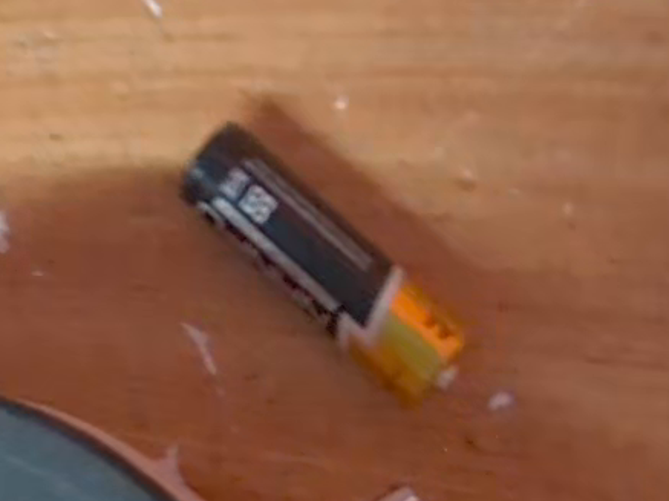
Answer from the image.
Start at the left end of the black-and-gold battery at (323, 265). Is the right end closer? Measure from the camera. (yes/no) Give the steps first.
Ends: right (447, 384); left (200, 148)
Axis, left to right (right, down, forward): x=0.73, y=0.65, z=-0.19
Result: Yes
